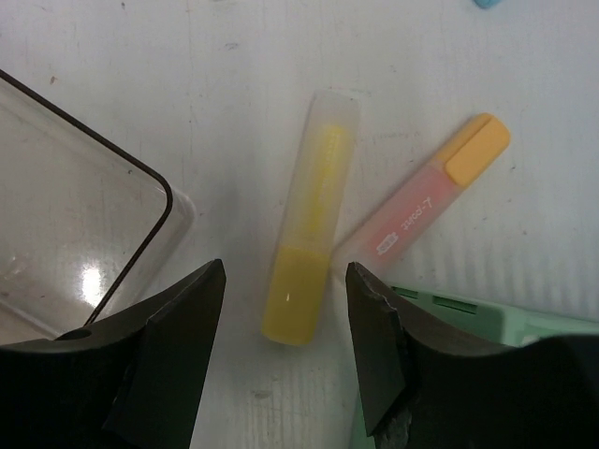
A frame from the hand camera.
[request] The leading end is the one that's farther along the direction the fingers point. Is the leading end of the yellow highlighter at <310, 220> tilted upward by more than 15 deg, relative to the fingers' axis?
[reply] yes
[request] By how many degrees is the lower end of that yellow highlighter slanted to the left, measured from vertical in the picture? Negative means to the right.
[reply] 11
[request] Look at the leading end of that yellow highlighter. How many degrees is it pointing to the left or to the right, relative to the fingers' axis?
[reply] 12 deg right
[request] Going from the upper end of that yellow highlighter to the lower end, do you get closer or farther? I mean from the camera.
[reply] closer
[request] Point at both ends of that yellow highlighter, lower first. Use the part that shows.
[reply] <285, 343> and <335, 94>
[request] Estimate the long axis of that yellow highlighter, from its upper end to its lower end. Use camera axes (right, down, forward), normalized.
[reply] (-0.20, 0.96, -0.21)
